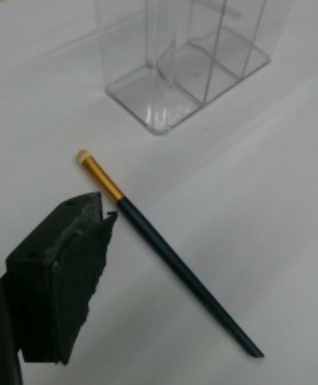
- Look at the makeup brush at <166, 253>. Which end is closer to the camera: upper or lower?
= The lower end
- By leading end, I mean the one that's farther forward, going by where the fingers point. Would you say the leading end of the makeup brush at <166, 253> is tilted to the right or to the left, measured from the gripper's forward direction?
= To the left
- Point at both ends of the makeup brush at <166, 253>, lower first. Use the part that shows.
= <259, 359> and <78, 152>
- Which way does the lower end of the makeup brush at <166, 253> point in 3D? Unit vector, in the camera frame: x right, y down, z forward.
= [0.63, 0.69, -0.35]
